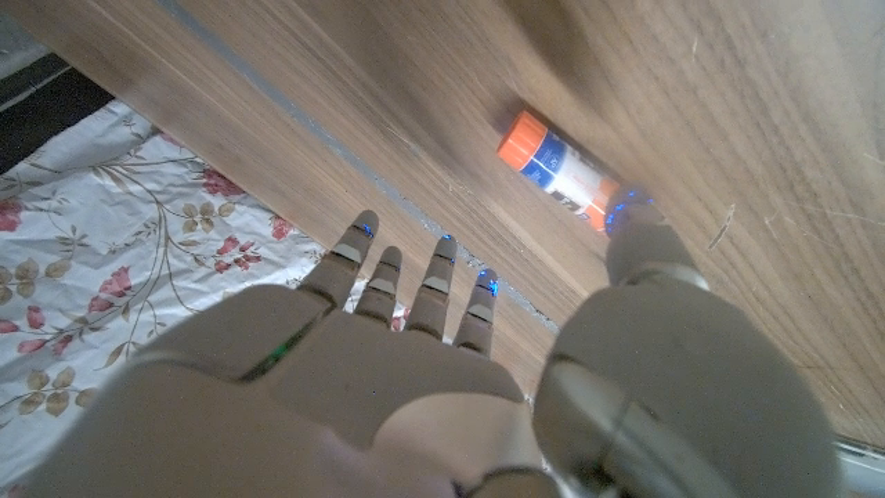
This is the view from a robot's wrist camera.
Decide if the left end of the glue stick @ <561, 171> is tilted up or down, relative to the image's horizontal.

Up

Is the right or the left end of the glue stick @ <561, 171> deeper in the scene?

Right

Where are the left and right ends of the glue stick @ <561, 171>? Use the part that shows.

<508, 131> and <617, 213>

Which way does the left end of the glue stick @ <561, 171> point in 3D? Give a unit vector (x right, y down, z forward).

[-0.85, -0.51, -0.12]

